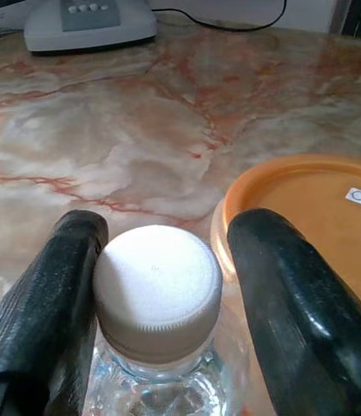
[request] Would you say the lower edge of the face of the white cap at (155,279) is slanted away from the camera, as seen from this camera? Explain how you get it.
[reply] Normal (right, down, forward): (0.01, -0.67, -0.74)
Result: no
